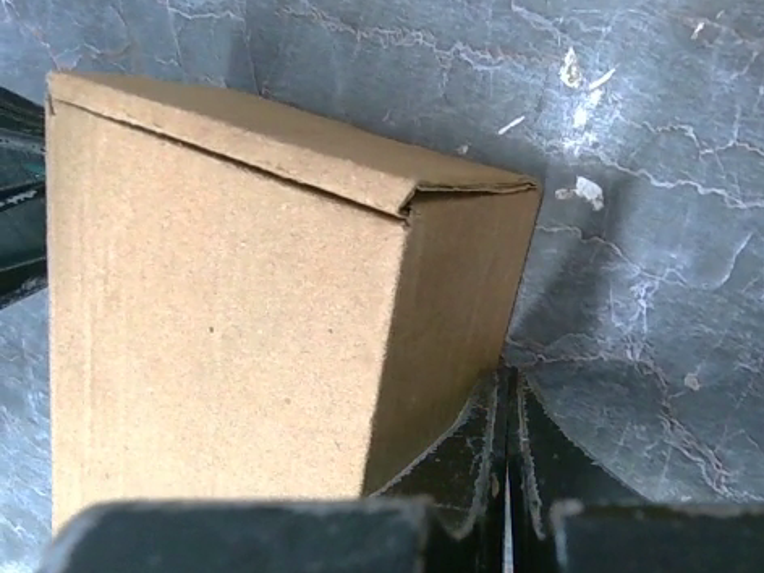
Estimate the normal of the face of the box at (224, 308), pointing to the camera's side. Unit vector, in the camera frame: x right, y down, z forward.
x=-0.60, y=0.18, z=-0.78

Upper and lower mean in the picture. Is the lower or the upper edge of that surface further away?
lower

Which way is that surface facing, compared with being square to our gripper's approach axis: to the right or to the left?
left

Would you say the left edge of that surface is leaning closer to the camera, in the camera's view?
no

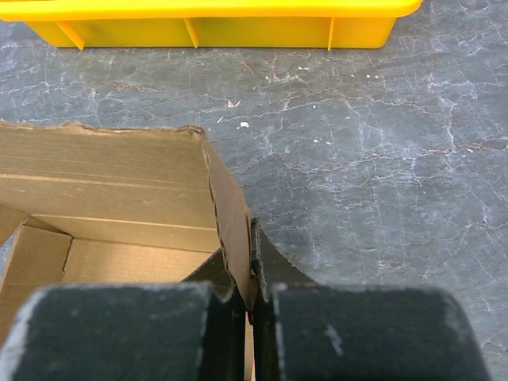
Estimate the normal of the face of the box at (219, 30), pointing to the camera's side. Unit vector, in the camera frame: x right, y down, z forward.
x=-0.10, y=0.99, z=-0.13

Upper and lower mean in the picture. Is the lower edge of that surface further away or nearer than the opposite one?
further away

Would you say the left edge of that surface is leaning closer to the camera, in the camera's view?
no

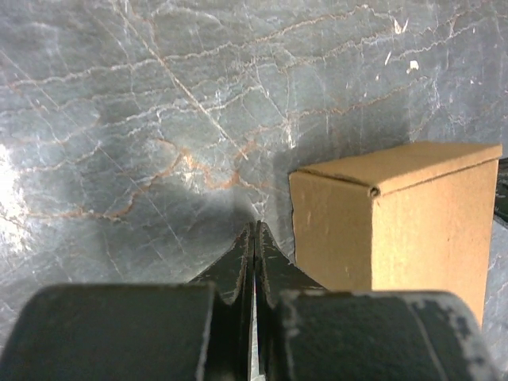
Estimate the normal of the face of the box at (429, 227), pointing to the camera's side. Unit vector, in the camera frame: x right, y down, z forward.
x=0.47, y=0.17, z=-0.86

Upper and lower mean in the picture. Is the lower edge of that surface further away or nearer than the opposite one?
further away

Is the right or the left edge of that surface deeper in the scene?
right

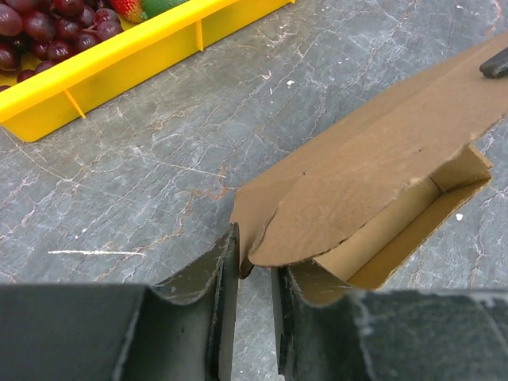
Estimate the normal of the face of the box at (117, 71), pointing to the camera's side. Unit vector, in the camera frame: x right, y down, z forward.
x=0.63, y=0.77, z=-0.06

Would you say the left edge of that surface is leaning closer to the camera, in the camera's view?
yes

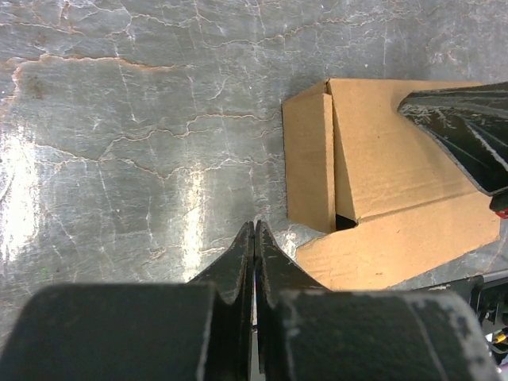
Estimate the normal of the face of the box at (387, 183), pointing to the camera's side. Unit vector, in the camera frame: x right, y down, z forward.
x=0.42, y=-0.06, z=-0.91

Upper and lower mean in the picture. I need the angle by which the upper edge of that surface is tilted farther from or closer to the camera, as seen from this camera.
farther by 6 deg

